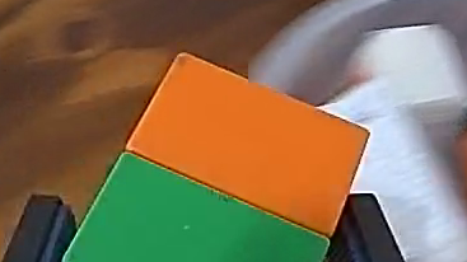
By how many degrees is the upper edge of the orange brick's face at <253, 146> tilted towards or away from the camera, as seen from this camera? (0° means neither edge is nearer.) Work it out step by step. Normal (right, down, forward): [0.11, -0.48, -0.87]
Result: 28 degrees away.
